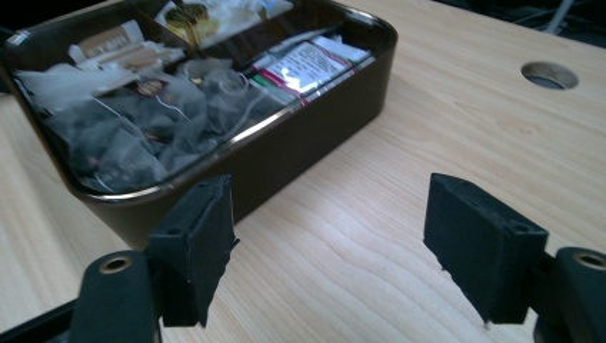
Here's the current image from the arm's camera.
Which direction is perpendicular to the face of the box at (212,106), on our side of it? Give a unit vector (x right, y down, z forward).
[-0.05, -0.68, -0.73]

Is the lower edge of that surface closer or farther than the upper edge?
Closer

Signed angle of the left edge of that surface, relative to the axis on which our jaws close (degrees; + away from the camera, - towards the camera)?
3

